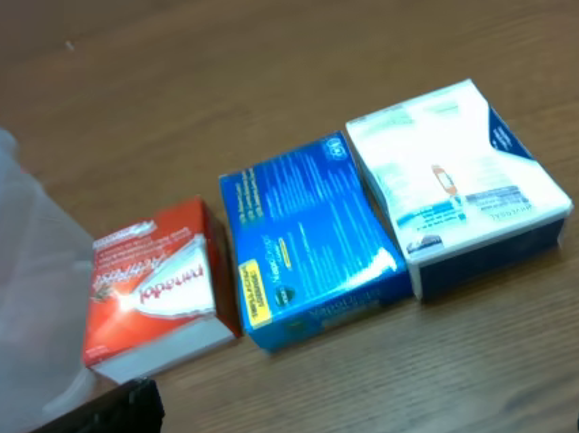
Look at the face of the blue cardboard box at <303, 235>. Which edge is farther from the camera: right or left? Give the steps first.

Normal (right, down, forward): (-0.35, -0.60, -0.72)
Result: Left

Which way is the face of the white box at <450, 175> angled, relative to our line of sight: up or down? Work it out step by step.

Normal (right, down, forward): (-0.30, -0.62, -0.72)
Result: Up

